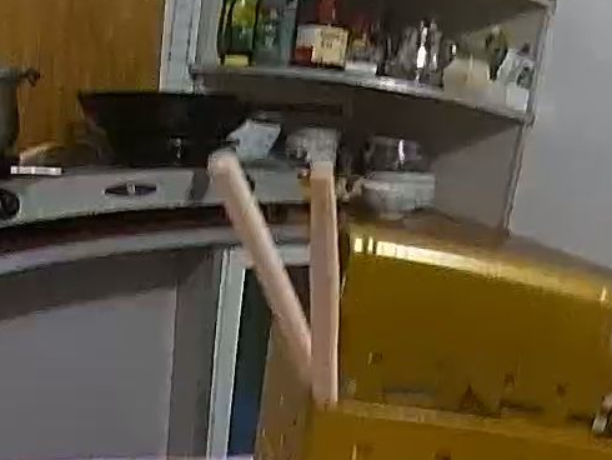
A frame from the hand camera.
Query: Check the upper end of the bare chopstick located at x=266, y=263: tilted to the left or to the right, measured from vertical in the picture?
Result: Left.
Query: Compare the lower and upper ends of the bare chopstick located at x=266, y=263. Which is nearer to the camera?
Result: Upper.
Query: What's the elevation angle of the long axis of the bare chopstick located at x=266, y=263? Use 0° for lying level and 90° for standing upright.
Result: 58°.
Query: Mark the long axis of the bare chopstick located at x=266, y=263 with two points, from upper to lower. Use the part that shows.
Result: x=216, y=151 and x=314, y=378
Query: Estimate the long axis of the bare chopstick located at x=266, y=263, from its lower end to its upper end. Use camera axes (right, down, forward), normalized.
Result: x=-0.28, y=-0.83, z=-0.49
